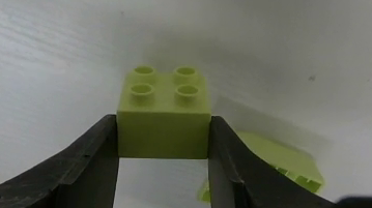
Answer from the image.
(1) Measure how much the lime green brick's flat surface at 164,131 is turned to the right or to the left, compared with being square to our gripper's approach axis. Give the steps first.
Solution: Normal (right, down, forward): x=0.06, y=0.51, z=-0.86
Fingers: x=0.00, y=-0.81, z=0.59
Result: to the right by 3 degrees
